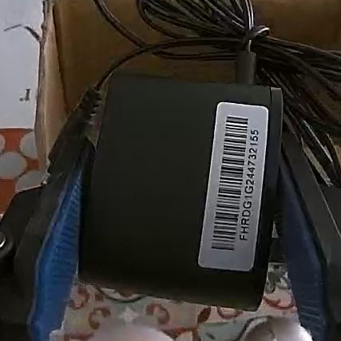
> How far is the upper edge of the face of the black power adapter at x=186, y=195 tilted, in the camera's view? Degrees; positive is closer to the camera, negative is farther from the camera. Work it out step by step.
Normal (right, down, forward): [-0.05, -0.17, -0.98]
Result: -7
